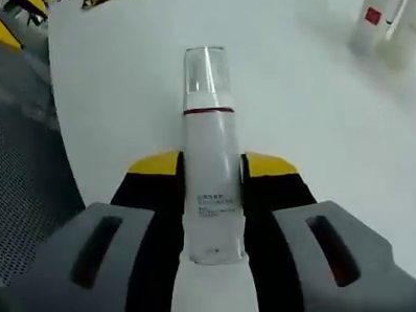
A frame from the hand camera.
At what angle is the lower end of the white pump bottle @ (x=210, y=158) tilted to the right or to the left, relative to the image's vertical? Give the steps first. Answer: Ends: lower (x=215, y=265); upper (x=205, y=48)
Result: 3 degrees to the right
